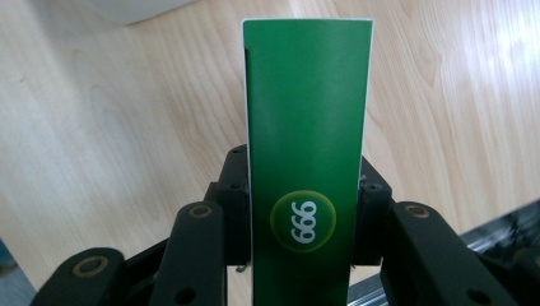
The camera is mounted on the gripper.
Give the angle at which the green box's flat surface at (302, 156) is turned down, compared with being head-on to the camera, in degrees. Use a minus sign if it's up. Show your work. Normal (right, down, forward): [-0.02, 0.28, -0.96]
Result: 17
